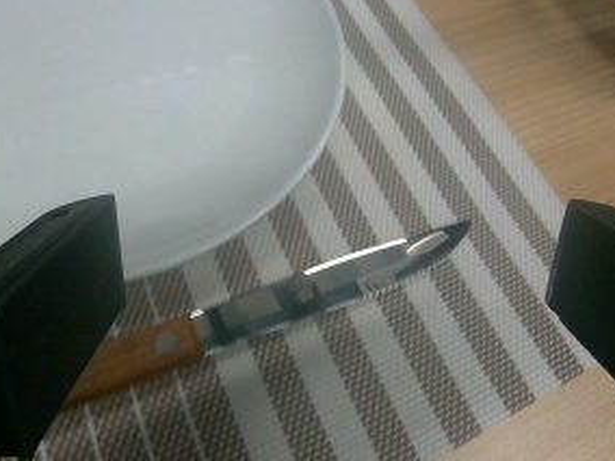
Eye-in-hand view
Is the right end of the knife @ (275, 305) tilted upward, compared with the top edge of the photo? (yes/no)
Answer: Yes.
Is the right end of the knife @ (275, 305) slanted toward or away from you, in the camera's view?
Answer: Away.
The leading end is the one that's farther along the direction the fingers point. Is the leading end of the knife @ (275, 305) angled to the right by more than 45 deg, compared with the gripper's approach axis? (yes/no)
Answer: Yes.
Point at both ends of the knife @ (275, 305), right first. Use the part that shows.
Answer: (471, 229) and (58, 387)
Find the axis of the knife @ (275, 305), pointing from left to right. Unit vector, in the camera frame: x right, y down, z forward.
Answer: (0.87, -0.28, 0.41)
